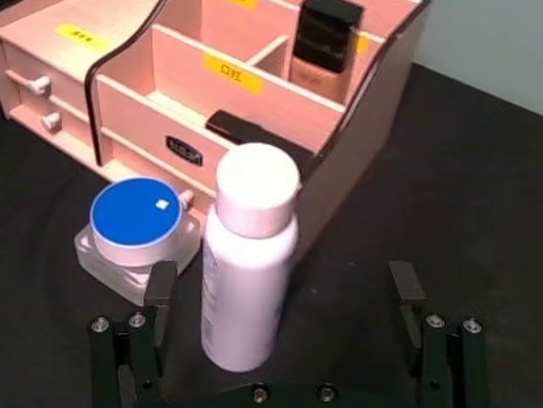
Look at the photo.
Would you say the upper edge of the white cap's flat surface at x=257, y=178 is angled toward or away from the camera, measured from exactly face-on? away
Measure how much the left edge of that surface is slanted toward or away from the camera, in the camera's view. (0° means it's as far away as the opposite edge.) 4° toward
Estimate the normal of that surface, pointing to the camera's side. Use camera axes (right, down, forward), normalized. x=0.08, y=-0.53, z=-0.85
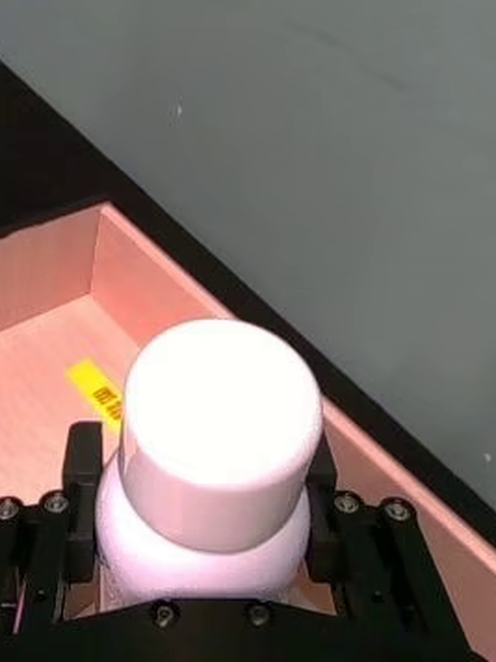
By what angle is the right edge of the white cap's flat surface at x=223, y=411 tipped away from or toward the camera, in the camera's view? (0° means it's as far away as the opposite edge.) 6° away
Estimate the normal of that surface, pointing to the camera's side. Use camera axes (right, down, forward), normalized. x=0.11, y=-0.70, z=-0.71
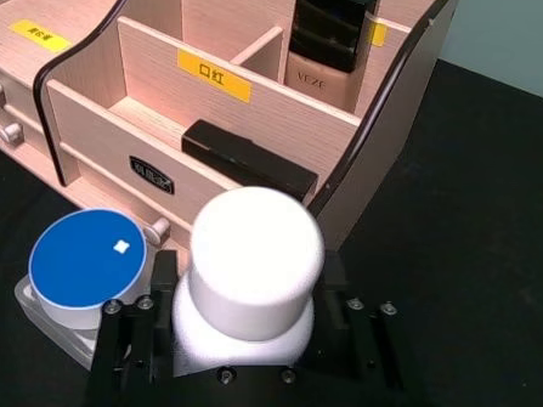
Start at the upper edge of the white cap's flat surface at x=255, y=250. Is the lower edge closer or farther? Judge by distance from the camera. closer
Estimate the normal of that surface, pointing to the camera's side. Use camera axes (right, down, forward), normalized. x=0.05, y=-0.60, z=-0.80
